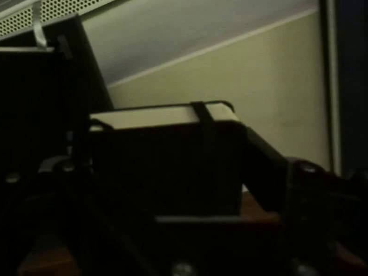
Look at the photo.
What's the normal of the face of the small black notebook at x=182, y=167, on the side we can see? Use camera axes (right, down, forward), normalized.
x=0.20, y=0.44, z=-0.88
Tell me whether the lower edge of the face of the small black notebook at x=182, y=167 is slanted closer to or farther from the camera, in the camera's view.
farther
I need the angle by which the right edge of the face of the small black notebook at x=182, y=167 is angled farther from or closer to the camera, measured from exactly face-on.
13 deg farther
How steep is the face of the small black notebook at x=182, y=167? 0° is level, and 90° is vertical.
13 deg
